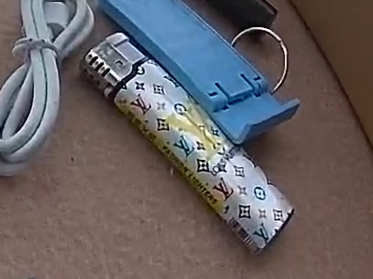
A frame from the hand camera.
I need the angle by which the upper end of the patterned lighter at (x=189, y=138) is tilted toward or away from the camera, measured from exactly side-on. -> away by 10 degrees
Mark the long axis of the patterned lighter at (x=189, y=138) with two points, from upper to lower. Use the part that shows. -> (x=95, y=44) and (x=274, y=238)
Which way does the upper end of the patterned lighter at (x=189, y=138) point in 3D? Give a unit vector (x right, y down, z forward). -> [-0.70, -0.70, 0.17]
